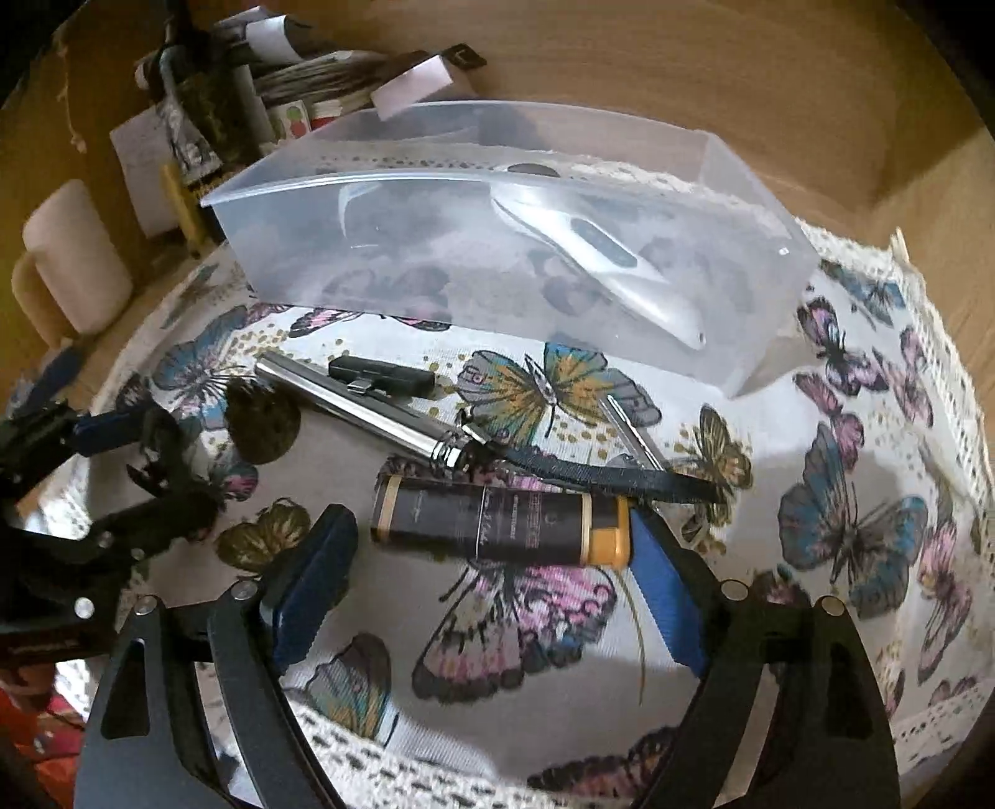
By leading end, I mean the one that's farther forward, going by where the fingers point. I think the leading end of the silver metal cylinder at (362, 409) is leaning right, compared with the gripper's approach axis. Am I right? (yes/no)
no

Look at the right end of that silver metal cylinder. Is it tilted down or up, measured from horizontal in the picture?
down

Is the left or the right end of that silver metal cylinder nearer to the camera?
the right end

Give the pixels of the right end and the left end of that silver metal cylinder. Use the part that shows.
(470, 458) and (257, 358)

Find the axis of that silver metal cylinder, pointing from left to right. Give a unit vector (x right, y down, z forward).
(0.90, 0.35, -0.25)

